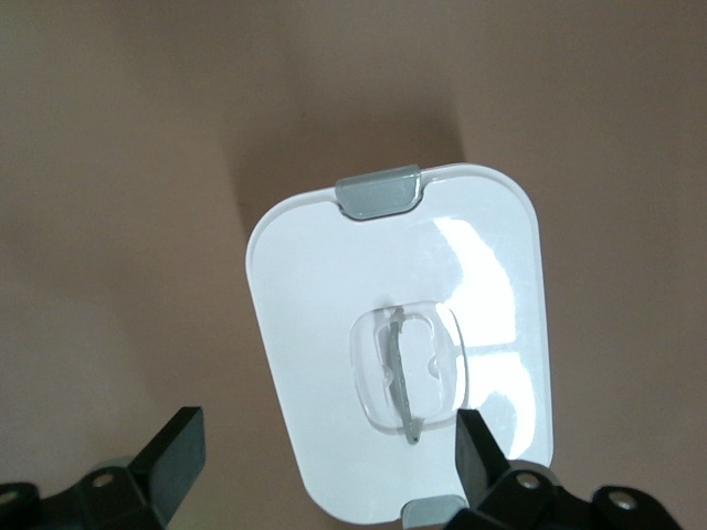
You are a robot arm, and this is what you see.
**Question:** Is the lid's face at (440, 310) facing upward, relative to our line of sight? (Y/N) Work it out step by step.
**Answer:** Normal (right, down, forward): [-0.02, 0.28, -0.96]
Result: N

